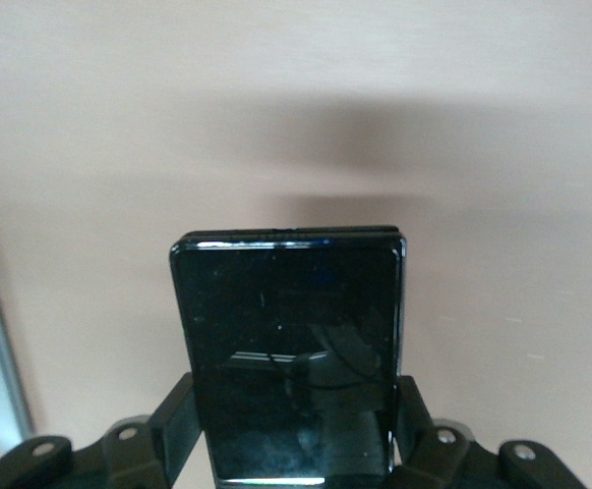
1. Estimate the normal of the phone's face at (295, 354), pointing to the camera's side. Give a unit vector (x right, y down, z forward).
x=-0.10, y=0.33, z=-0.94
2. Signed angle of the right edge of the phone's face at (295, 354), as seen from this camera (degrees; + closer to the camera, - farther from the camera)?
7
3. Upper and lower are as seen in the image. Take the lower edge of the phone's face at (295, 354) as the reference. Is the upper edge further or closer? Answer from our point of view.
closer
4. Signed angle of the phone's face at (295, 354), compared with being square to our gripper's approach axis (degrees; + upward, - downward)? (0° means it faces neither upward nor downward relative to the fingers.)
-13
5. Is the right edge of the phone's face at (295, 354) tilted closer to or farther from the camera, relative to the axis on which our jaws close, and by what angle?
closer by 2°
